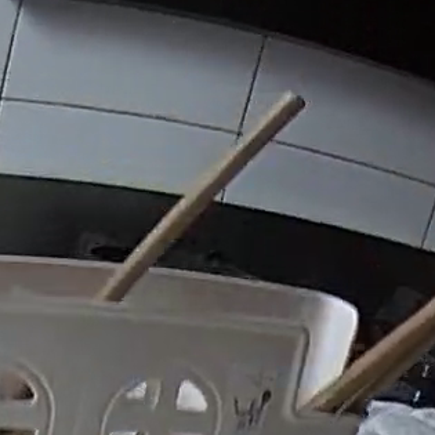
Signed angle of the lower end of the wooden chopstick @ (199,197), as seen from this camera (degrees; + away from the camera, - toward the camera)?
7
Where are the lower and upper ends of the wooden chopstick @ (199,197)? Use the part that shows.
(102,303) and (300,96)
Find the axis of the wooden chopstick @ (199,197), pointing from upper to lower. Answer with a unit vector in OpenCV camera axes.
(-0.66, 0.74, 0.13)
